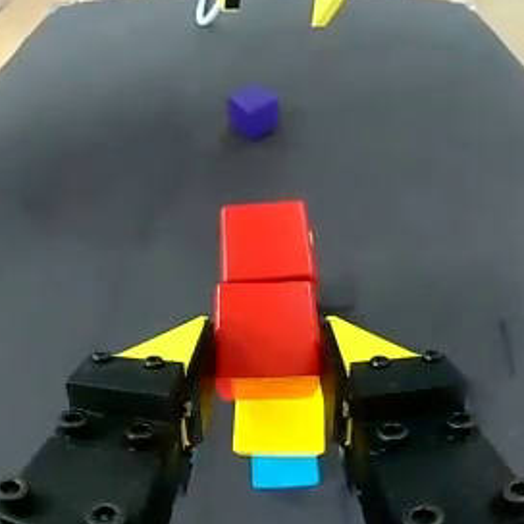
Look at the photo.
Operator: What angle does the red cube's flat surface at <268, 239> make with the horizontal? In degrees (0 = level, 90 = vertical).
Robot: 2 degrees
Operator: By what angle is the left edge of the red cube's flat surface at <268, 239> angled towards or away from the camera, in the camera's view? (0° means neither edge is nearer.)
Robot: away from the camera by 3 degrees
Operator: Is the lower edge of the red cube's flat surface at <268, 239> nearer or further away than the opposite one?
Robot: nearer
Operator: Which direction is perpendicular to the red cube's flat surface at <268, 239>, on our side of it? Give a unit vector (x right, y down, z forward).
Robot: x=-0.06, y=-0.51, z=-0.86
